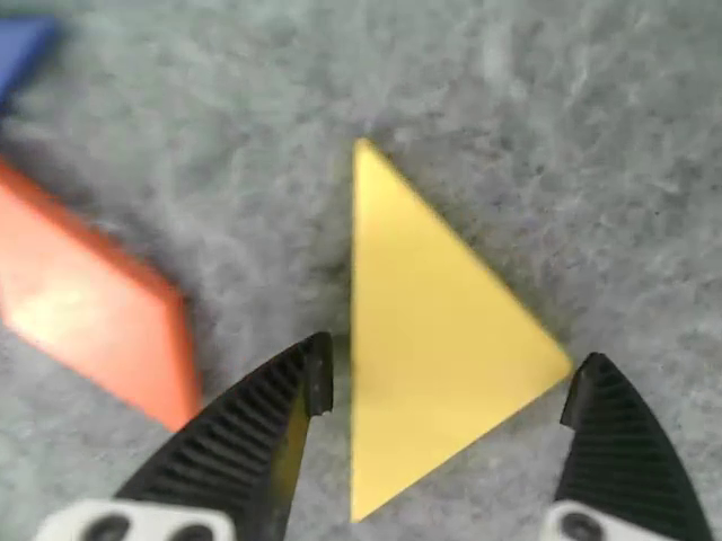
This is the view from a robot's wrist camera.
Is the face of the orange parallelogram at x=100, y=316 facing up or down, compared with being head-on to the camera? Down.
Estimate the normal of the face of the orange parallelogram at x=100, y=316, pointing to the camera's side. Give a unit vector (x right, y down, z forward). (0.01, 0.34, -0.94)
